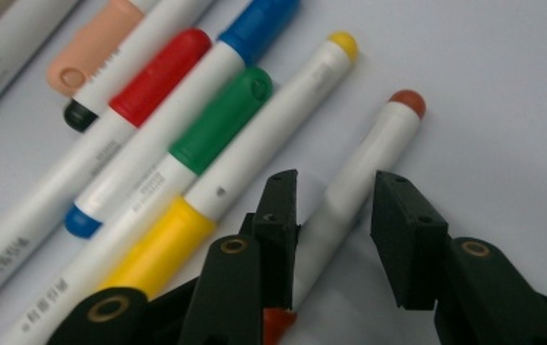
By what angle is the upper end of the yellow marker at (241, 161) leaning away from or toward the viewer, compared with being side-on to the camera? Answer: 7 degrees away
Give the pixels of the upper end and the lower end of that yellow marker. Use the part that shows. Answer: (352, 38) and (118, 300)
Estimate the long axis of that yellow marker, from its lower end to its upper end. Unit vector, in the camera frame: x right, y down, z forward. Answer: (0.64, -0.75, 0.13)
